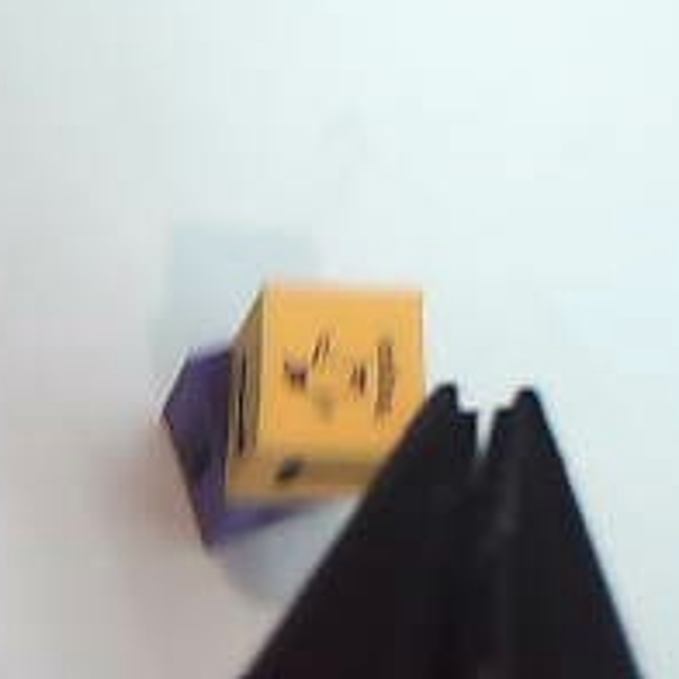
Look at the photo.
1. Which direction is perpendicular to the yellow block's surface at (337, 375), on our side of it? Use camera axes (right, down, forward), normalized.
x=0.21, y=-0.35, z=-0.91
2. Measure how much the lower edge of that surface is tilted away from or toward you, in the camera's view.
toward by 20 degrees
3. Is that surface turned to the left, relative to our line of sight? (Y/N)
N
